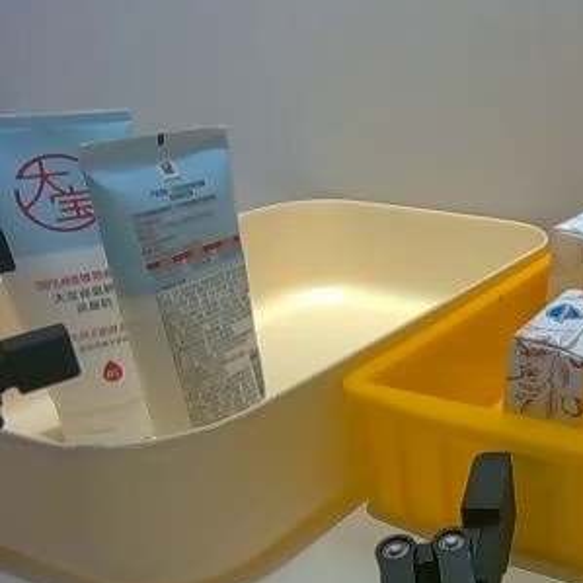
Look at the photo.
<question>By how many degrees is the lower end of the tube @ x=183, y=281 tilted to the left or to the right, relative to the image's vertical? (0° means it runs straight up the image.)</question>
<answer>12 degrees right</answer>
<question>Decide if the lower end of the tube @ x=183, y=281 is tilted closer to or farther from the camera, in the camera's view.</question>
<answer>Farther</answer>
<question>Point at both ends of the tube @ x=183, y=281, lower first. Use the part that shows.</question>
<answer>x=214, y=422 and x=151, y=132</answer>
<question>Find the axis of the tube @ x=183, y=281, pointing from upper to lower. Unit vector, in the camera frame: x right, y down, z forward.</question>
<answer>[0.16, 0.97, 0.17]</answer>
